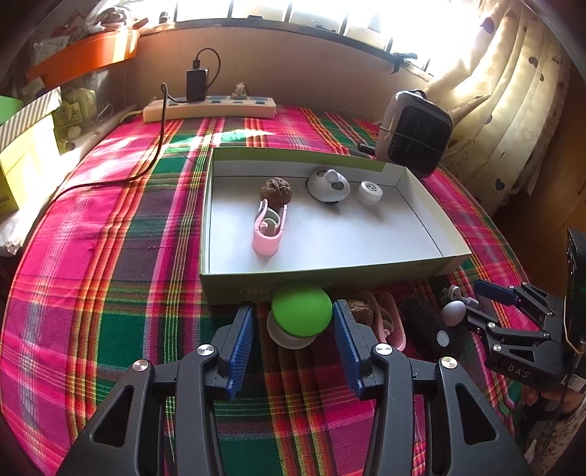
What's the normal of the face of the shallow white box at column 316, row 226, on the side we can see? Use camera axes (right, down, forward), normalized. (0.20, -0.65, -0.73)
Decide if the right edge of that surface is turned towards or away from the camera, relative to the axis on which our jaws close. Away from the camera.
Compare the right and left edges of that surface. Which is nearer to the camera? The left edge.
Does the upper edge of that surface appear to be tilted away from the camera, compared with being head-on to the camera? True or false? True.
